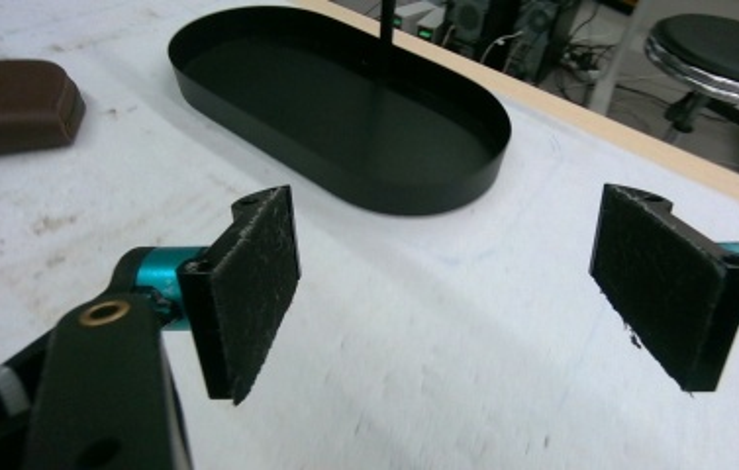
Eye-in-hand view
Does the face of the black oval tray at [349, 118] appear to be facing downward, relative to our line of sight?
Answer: no
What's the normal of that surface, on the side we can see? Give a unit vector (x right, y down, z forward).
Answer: x=0.02, y=-0.64, z=-0.77
